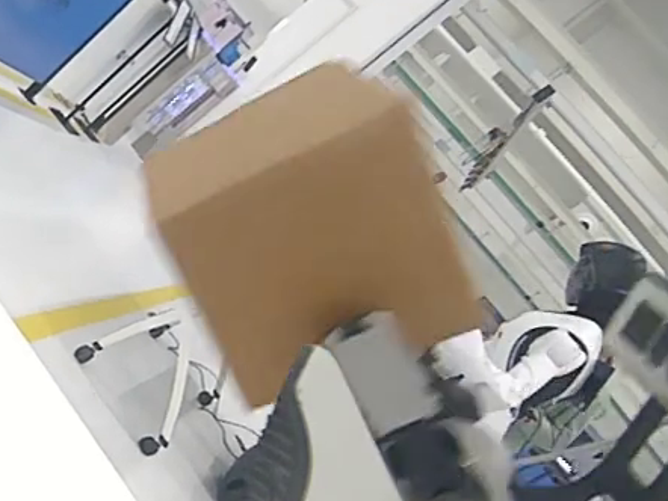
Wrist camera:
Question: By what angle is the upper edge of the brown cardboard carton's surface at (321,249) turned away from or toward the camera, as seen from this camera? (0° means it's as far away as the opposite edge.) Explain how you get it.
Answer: Normal (right, down, forward): x=0.27, y=0.40, z=-0.88
Result: toward the camera by 24 degrees

